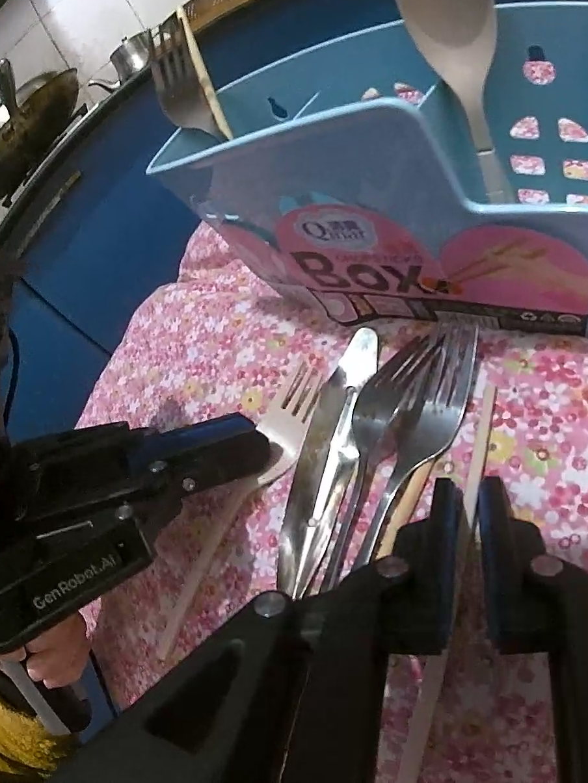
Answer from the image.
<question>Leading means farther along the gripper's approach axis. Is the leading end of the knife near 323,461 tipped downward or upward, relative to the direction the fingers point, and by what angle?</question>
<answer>53° up.</answer>
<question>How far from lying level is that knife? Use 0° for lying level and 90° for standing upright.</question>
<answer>3°.</answer>
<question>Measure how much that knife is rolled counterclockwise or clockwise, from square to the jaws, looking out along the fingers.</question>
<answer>13° CW.</answer>
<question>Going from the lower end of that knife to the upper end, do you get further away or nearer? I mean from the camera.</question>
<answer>Further away.</answer>
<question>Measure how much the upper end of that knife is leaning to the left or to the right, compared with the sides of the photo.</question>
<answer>15° right.</answer>
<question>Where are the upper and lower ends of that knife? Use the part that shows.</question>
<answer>364,326 and 291,597</answer>
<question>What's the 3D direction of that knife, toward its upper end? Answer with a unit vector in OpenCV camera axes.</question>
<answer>(0.32, -0.91, 0.27)</answer>
